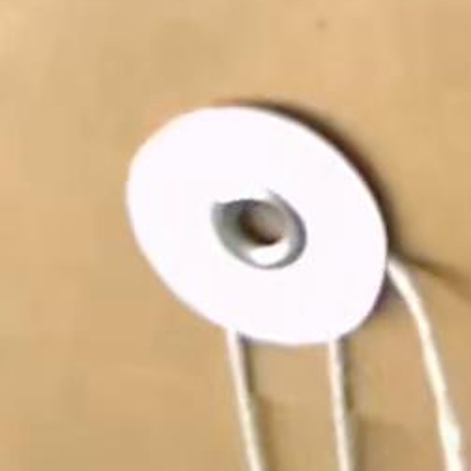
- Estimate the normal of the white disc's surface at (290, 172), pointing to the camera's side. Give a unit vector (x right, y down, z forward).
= (-0.37, 0.57, -0.73)
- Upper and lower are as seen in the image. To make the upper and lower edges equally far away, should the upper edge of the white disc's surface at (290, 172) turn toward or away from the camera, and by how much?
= turn it 35 degrees away from the camera
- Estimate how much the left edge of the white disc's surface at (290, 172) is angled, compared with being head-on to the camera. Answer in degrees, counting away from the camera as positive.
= 24
